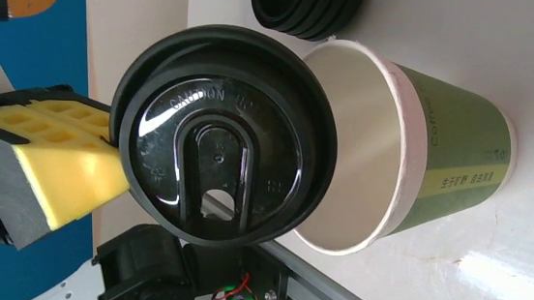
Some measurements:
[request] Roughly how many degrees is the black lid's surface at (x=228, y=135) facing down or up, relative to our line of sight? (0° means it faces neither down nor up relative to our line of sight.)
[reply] 16 degrees down.
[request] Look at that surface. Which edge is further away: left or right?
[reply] Left.
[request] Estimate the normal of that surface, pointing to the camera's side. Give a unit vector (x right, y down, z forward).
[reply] x=-0.11, y=0.31, z=-0.95
